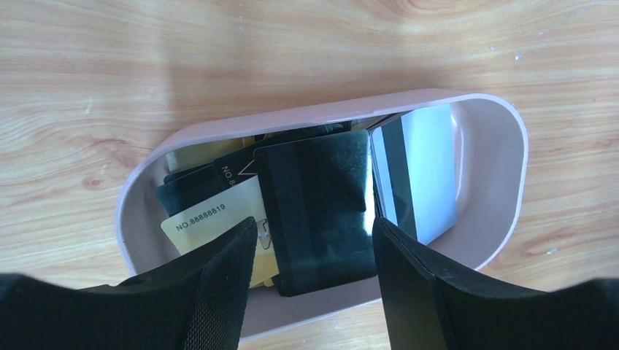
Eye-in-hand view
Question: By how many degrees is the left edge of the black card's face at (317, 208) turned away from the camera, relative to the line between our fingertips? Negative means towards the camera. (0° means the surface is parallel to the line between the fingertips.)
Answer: -11

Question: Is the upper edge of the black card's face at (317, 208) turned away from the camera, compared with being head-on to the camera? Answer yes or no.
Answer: no

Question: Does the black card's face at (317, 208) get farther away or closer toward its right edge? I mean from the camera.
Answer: farther away

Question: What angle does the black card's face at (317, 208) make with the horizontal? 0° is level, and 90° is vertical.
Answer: 3 degrees

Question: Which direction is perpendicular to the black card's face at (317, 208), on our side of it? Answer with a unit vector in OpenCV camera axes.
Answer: (0.17, 0.33, -0.93)

